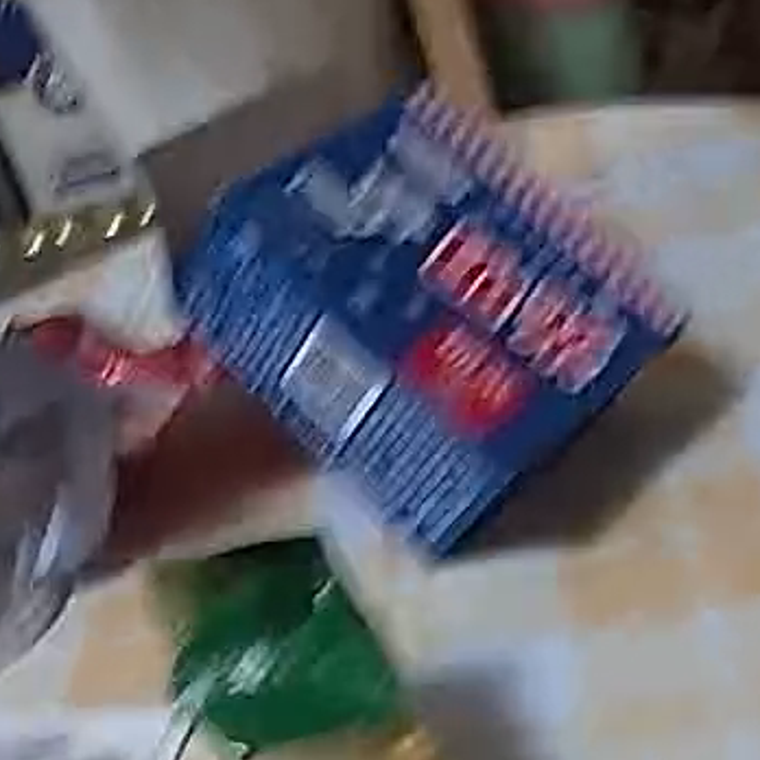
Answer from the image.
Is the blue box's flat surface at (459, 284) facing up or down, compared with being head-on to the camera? up
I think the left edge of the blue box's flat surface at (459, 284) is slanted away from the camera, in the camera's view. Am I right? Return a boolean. false
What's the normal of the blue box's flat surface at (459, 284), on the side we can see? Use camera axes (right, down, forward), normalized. [0.39, -0.56, -0.74]
